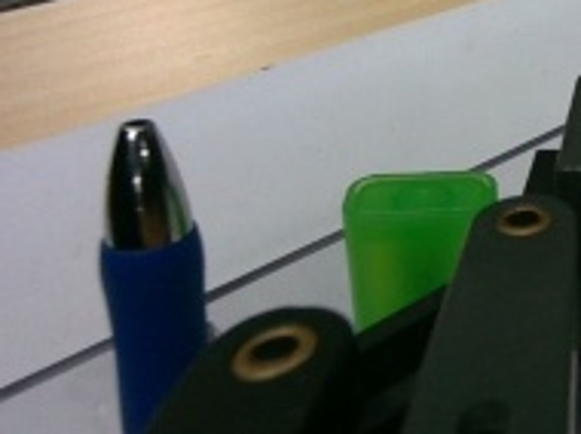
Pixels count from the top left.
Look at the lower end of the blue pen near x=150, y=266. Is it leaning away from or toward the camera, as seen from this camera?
away
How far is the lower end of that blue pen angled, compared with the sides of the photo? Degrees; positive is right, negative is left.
5
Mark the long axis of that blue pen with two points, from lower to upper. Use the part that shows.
x=164, y=423 and x=137, y=120
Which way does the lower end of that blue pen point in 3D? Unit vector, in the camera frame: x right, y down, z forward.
x=0.08, y=0.92, z=0.39
